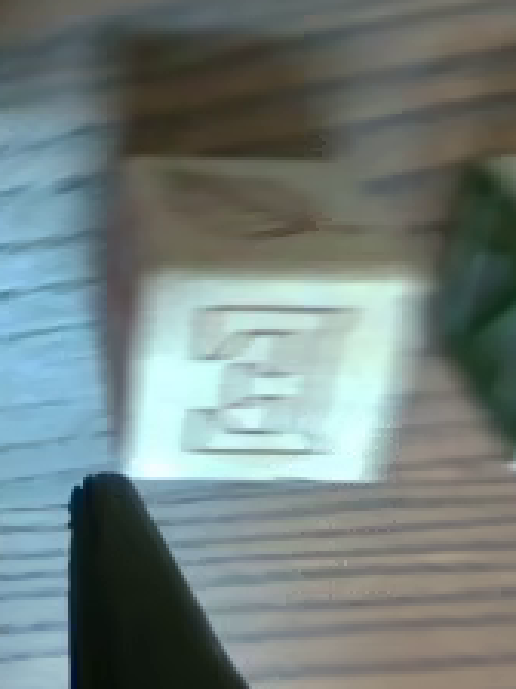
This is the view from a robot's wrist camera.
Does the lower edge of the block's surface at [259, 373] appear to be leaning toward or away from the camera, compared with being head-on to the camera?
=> away from the camera
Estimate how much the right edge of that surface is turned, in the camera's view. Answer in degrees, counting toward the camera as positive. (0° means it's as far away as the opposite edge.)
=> -15
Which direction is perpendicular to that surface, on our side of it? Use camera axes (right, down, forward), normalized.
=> [0.21, 0.55, -0.81]
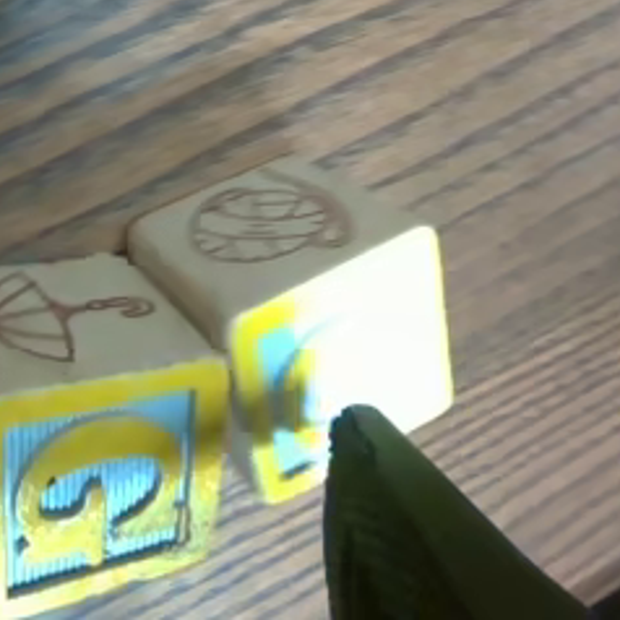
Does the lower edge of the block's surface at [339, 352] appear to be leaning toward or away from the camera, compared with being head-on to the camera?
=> away from the camera
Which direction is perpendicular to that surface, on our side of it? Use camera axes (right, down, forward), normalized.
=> [0.53, 0.33, -0.78]
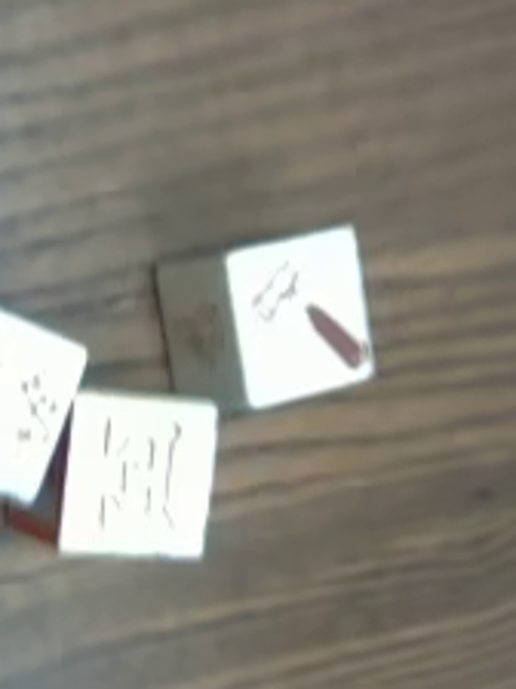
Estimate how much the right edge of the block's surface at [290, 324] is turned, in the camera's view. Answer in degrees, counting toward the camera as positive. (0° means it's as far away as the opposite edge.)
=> -36
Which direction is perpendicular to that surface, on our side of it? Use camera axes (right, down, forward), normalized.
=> [0.56, -0.01, -0.83]
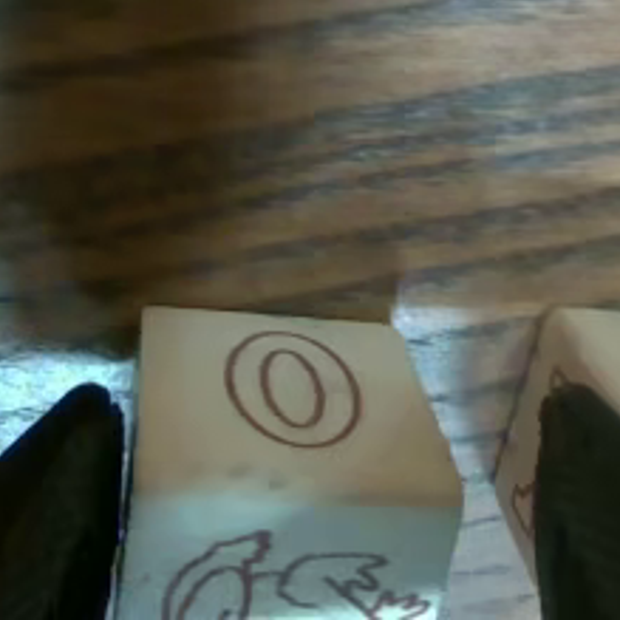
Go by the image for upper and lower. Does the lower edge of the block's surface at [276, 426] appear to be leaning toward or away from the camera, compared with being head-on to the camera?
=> toward the camera
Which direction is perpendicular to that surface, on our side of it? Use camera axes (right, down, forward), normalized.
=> [0.14, -0.87, -0.48]
